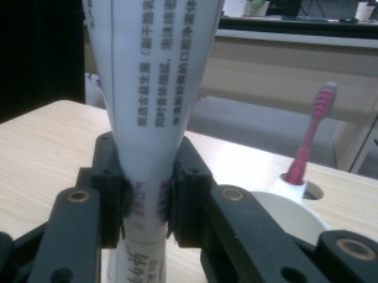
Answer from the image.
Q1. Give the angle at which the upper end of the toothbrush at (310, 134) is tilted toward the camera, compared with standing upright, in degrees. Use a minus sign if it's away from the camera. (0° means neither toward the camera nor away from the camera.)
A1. -3

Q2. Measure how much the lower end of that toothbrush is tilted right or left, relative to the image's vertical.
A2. Left by 21 deg.

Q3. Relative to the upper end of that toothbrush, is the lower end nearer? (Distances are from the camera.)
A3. No.

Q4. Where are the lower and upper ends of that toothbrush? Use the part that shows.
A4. (291, 184) and (331, 81)

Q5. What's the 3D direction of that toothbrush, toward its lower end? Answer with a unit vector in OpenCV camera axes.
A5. [-0.14, 0.88, 0.45]

